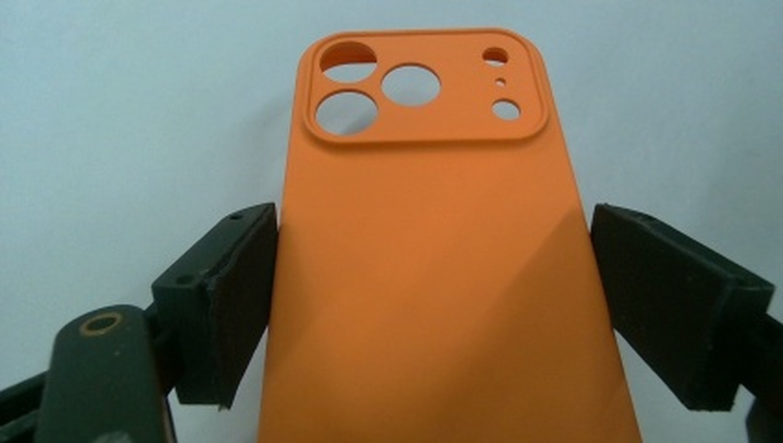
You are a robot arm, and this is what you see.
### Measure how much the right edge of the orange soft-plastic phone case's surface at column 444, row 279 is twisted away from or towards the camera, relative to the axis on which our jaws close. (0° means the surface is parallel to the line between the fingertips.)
0°

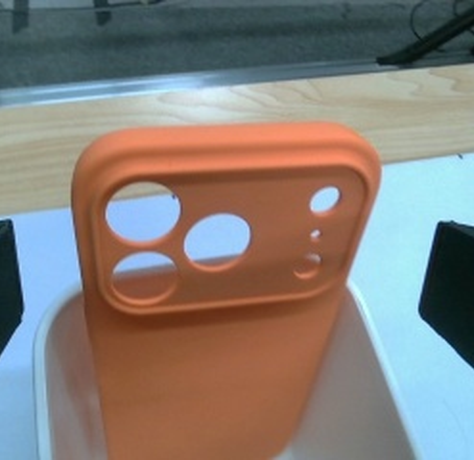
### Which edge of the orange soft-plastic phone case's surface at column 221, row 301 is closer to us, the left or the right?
The left edge

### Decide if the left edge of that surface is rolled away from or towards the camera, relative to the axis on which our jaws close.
Towards the camera

